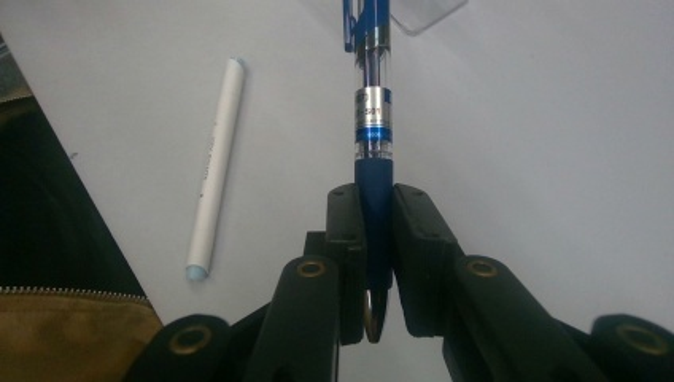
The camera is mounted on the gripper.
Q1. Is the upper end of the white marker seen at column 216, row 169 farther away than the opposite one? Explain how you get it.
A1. Ends: upper column 238, row 59; lower column 194, row 279
Axis, lower to upper (right, down, forward): (0.09, -0.96, 0.27)
Result: Yes.

